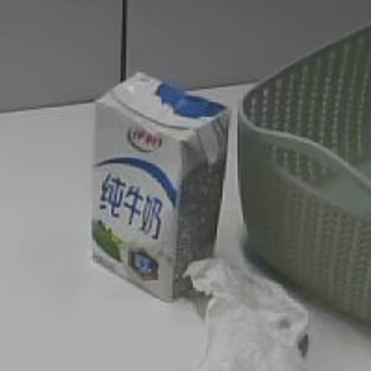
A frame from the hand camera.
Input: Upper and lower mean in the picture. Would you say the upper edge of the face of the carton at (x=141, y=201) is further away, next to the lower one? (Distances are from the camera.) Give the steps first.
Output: Normal (right, down, forward): (-0.65, 0.34, -0.69)
Result: no
